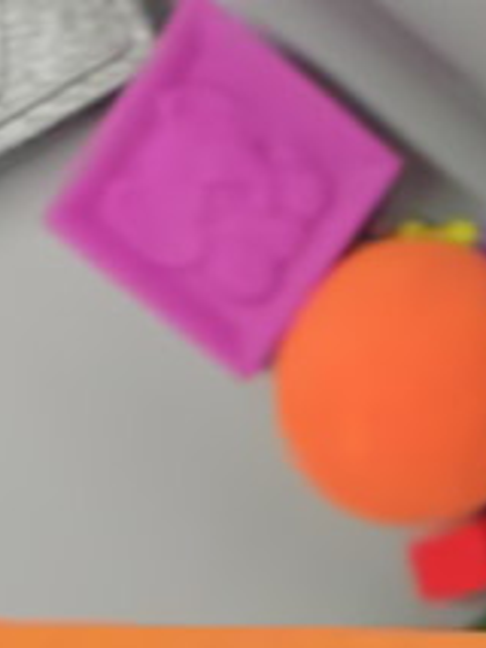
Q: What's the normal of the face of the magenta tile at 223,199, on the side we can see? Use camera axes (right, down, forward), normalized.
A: (0.06, -0.04, -1.00)
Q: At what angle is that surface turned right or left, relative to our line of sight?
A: Right by 3°.
